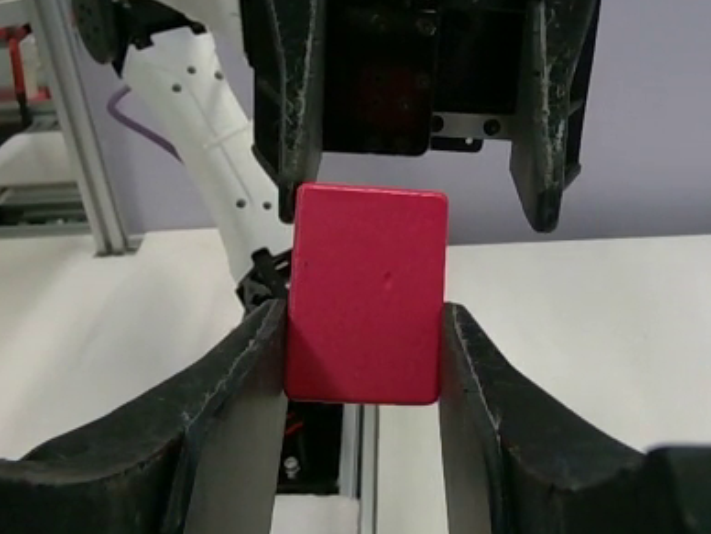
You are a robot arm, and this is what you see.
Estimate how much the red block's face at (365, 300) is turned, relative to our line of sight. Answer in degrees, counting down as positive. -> -2
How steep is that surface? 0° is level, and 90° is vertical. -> 54 degrees
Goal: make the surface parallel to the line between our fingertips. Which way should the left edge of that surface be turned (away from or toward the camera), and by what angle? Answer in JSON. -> {"turn": "away", "degrees": 4}
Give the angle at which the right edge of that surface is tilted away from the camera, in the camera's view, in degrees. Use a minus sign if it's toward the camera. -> 2
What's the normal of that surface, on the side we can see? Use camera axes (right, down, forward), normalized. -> x=0.02, y=-0.08, z=-1.00
